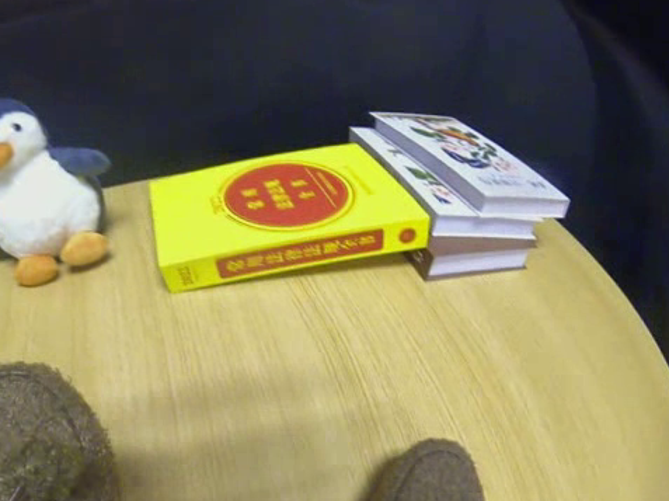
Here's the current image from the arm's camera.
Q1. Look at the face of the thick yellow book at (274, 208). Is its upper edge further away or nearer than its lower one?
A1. Further away.

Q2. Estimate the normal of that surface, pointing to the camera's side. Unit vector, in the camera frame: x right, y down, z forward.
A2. [0.00, -0.75, -0.67]

